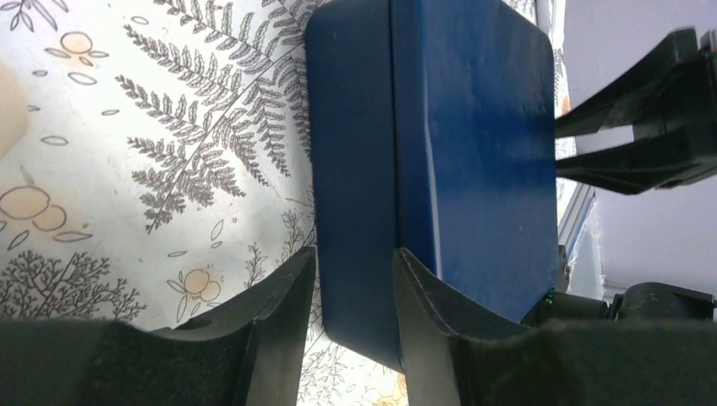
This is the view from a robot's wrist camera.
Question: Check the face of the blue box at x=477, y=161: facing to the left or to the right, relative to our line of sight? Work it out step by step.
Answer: Normal (right, down, forward): x=0.72, y=0.01, z=-0.69
Result: right

